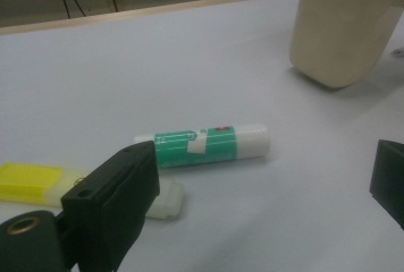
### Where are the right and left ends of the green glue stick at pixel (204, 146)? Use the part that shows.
(269, 139) and (135, 152)

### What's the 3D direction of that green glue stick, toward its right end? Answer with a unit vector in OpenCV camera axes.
(1.00, -0.09, 0.02)

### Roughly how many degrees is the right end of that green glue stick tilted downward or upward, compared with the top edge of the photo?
6 degrees up

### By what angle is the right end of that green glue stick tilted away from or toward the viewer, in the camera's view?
2 degrees away

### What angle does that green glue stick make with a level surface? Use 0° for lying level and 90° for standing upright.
0 degrees

